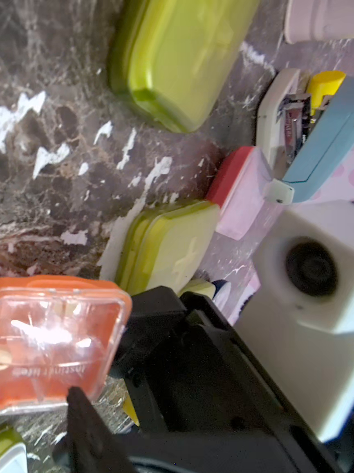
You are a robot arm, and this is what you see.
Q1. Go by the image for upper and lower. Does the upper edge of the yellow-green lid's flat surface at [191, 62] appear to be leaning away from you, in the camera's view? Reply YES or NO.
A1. NO

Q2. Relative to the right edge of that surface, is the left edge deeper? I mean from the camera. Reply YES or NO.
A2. NO

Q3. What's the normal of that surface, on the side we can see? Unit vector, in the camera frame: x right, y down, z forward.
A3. [0.84, 0.40, -0.36]

